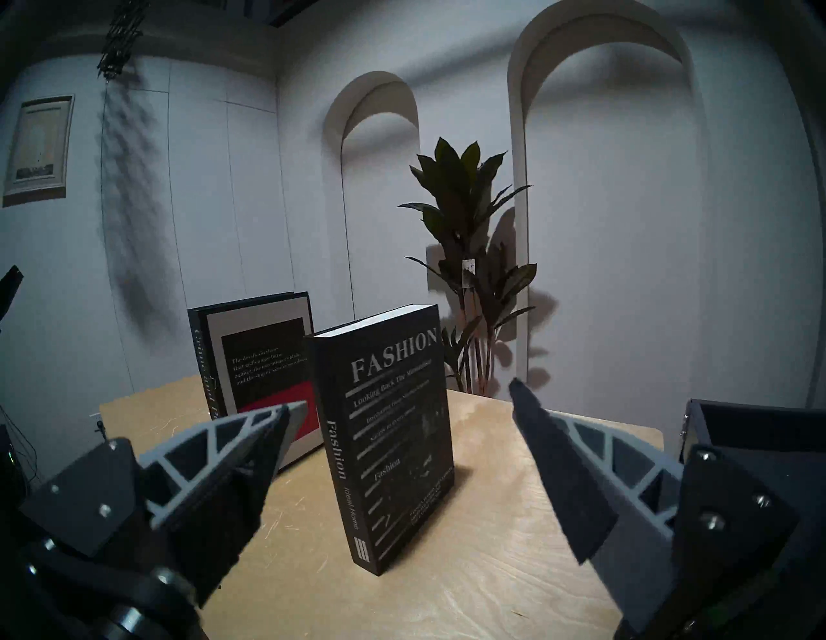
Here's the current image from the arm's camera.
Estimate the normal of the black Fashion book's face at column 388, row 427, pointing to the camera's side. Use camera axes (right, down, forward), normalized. [0.82, -0.01, -0.57]
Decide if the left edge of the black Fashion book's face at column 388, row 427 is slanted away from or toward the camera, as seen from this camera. Toward.
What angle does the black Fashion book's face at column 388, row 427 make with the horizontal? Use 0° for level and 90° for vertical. 87°.
